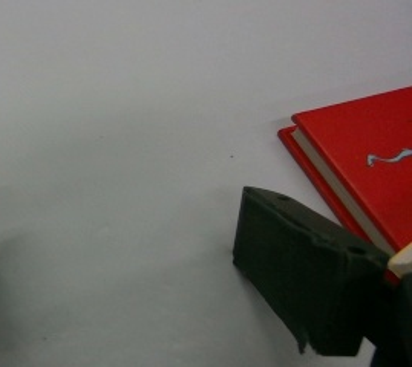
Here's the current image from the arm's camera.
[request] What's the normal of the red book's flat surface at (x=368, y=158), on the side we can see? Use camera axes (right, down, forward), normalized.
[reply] (0.24, -0.51, -0.83)
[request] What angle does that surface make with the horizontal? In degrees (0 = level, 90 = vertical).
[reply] 1 deg
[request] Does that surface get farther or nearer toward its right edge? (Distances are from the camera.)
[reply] farther
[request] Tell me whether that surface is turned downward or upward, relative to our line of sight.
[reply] up
